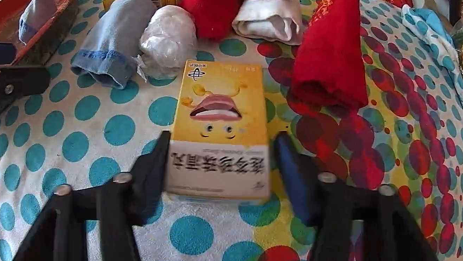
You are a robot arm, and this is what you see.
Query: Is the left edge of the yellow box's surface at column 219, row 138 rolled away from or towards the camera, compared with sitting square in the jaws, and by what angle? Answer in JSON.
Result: {"direction": "none", "degrees": 0}
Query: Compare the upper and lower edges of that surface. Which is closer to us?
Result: lower
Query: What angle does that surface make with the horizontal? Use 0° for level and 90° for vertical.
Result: 3°
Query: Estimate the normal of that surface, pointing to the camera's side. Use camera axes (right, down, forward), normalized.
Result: [0.03, -0.41, -0.91]
